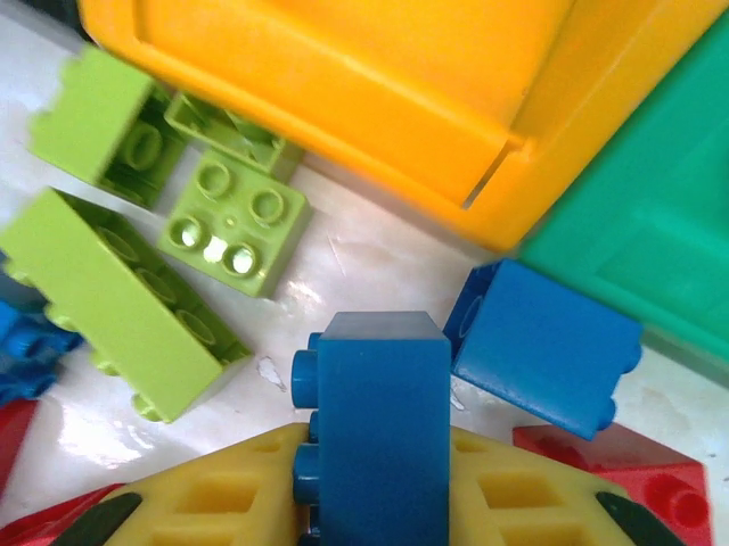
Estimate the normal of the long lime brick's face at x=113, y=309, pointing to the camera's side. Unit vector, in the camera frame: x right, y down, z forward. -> x=-0.02, y=-0.06, z=-1.00
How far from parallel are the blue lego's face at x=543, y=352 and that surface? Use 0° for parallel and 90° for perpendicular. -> 2°.
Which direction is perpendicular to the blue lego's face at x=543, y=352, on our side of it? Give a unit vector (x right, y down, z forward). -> x=0.02, y=-0.08, z=-1.00
